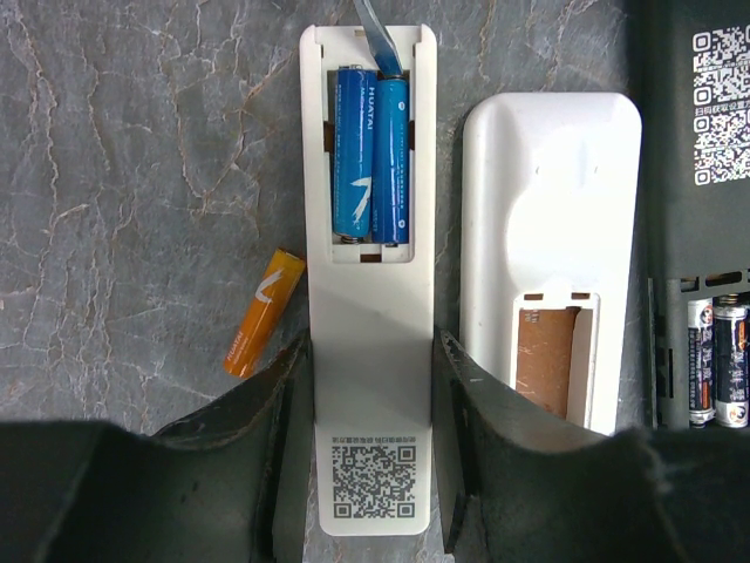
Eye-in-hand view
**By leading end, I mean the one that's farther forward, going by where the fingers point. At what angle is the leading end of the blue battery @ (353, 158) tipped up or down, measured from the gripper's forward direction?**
50 degrees up.

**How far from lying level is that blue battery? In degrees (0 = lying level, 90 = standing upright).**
1 degree.

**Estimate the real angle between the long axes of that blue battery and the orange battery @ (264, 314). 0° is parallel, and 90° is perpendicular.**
28 degrees.

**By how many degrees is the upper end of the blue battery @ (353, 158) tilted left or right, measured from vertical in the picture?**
1 degree right.

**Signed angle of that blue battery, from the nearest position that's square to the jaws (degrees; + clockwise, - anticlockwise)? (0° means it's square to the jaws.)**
2

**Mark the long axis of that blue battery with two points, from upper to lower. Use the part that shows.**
(354, 68) and (352, 242)

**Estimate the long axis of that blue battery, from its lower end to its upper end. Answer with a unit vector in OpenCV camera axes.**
[0.02, -0.99, -0.16]

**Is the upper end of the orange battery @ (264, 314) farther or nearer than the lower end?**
Nearer.

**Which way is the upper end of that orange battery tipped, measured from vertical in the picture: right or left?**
Right.

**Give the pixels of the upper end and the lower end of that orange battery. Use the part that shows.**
(294, 256) and (233, 374)

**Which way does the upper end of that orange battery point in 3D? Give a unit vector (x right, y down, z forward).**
[0.48, -0.86, -0.18]

